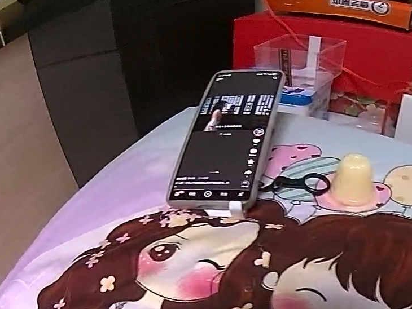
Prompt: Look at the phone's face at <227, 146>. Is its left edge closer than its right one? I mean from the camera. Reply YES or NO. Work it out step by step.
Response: Normal (right, down, forward): x=-0.29, y=-0.59, z=-0.75
Result: NO

